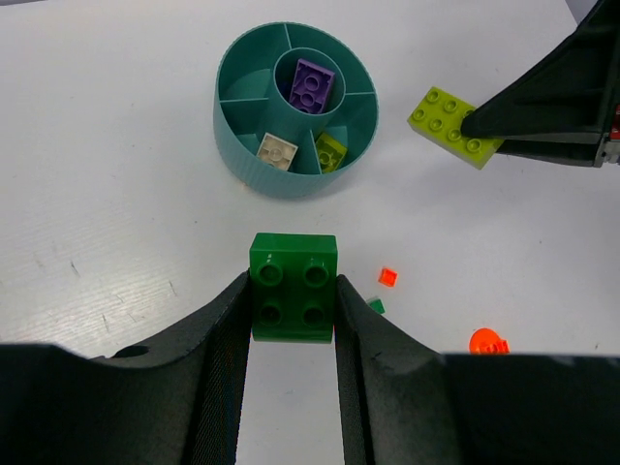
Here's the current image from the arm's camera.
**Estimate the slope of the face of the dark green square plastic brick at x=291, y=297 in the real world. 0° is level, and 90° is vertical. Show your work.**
Normal (right, down, forward): x=0.01, y=0.26, z=-0.97
Up: x=0.29, y=-0.19, z=-0.94
Result: 31 degrees

